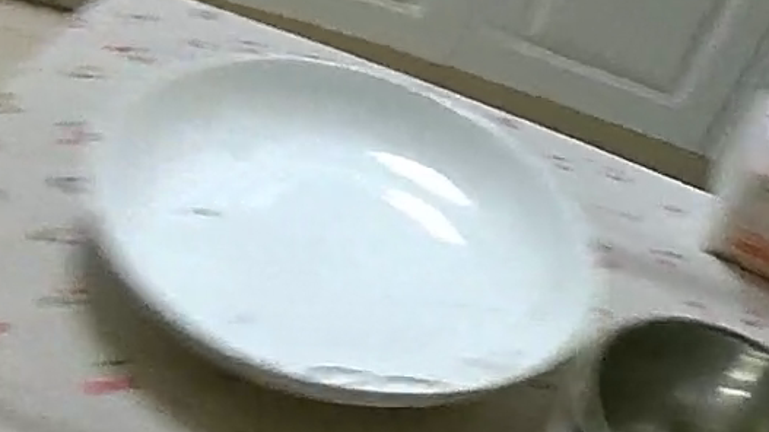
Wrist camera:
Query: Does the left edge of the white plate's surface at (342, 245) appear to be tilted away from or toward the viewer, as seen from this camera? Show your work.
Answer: Normal (right, down, forward): [0.30, -0.76, -0.57]
Result: Toward the viewer
